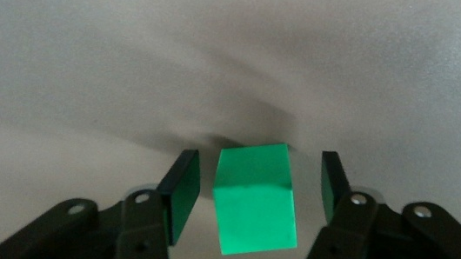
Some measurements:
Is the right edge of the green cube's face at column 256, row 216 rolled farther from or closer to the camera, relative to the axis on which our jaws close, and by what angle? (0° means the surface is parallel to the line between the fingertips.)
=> 0 degrees.
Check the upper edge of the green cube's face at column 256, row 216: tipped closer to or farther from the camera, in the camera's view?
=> Closer.
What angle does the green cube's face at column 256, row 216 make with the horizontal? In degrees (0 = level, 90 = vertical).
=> 4 degrees.
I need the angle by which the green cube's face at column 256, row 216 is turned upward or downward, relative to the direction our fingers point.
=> 5 degrees down.
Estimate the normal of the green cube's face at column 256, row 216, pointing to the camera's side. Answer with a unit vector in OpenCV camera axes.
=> x=-0.13, y=0.38, z=-0.92
